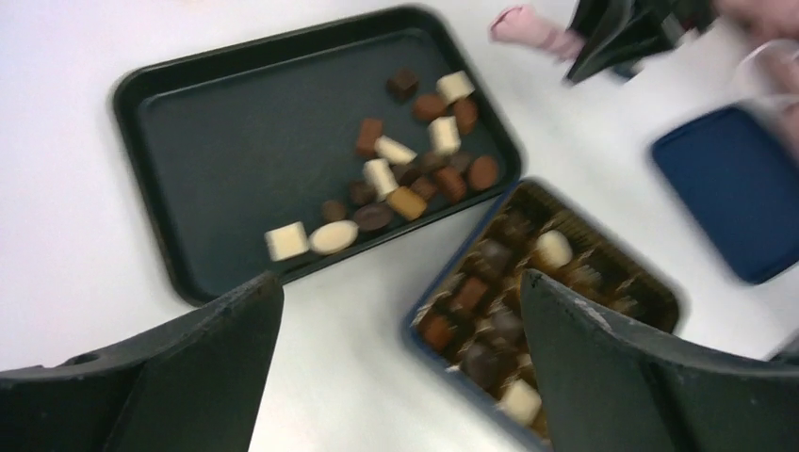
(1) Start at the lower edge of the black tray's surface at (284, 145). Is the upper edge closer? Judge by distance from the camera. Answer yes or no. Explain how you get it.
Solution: Normal (right, down, forward): (0.14, -0.33, -0.93)
Result: no
